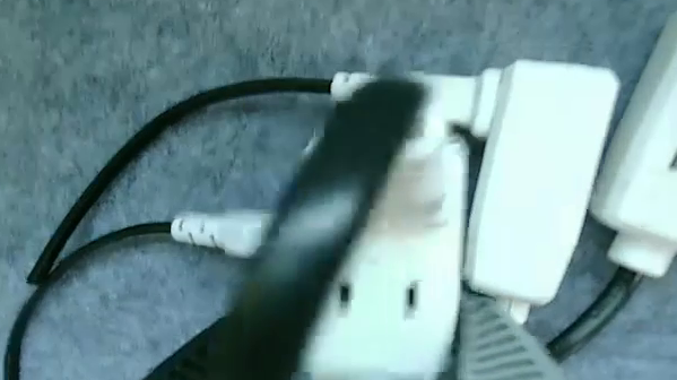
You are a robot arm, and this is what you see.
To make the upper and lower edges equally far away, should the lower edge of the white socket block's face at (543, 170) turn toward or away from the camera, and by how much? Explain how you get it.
Normal (right, down, forward): (-0.22, 0.08, -0.97)
Result: turn it toward the camera by 3 degrees
